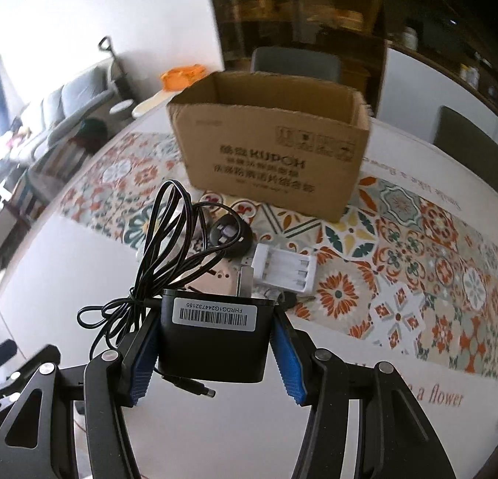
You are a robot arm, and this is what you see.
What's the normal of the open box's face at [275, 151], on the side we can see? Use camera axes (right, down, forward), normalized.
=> (-0.34, 0.81, -0.48)
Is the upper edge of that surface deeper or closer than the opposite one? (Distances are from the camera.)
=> Closer.
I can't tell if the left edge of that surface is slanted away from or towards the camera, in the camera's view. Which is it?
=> Away from the camera.
